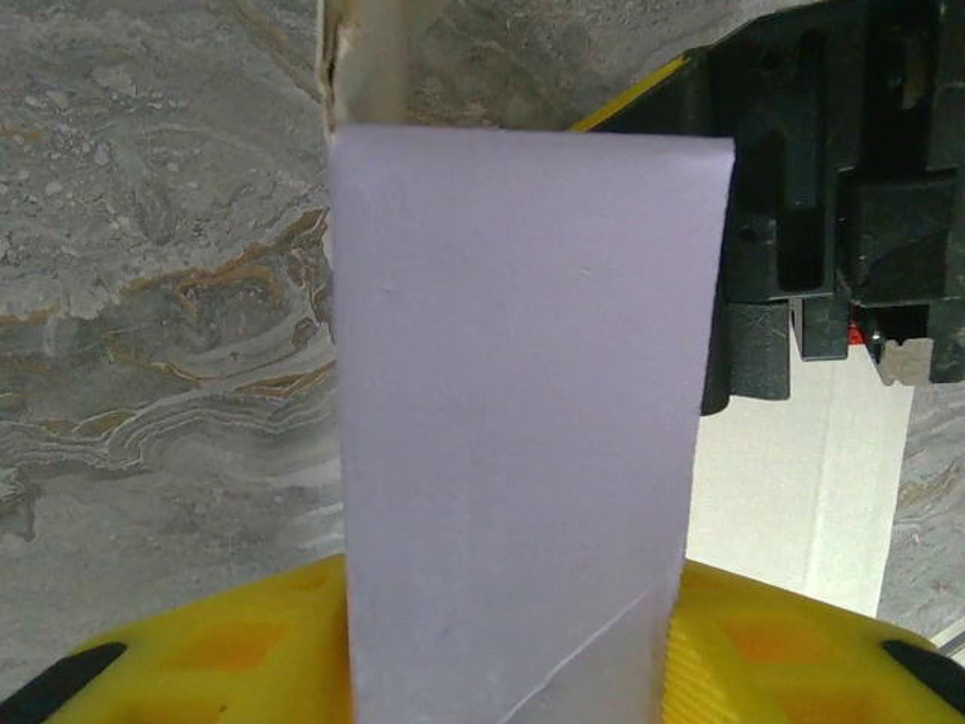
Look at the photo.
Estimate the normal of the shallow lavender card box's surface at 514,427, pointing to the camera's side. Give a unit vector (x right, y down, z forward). (0.10, 0.23, -0.97)
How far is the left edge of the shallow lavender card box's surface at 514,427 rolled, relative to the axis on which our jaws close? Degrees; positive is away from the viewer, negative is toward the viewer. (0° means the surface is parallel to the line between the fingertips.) -7
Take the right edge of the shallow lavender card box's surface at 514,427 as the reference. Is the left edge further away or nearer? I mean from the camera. Nearer
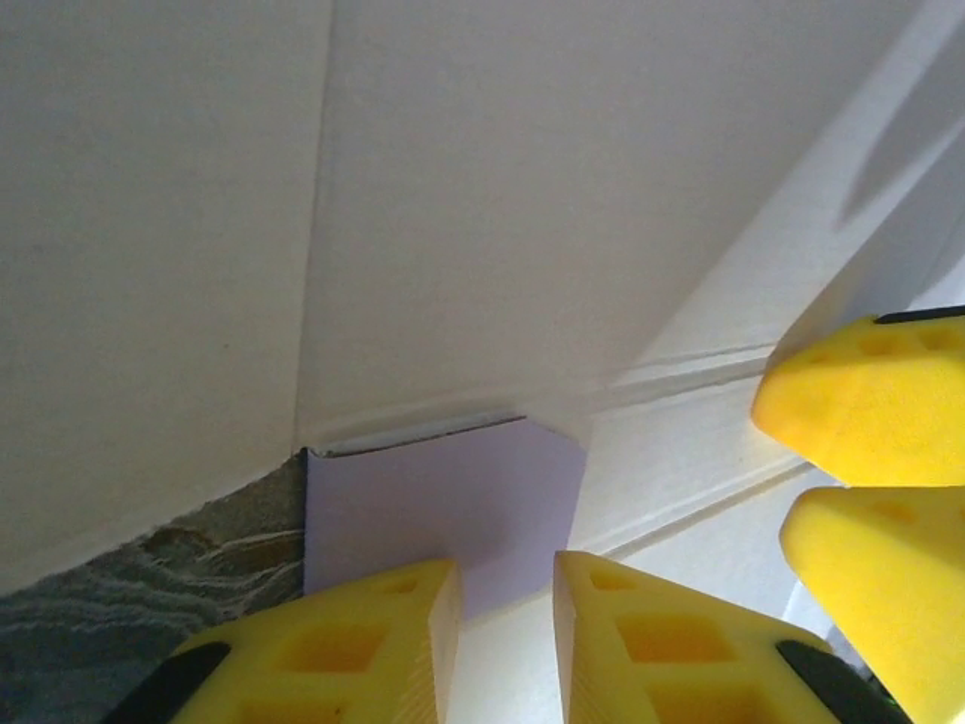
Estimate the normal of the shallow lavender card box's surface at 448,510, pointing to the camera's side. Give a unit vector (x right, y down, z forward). (0.58, 0.37, -0.73)
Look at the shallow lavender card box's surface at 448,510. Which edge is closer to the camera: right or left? Left
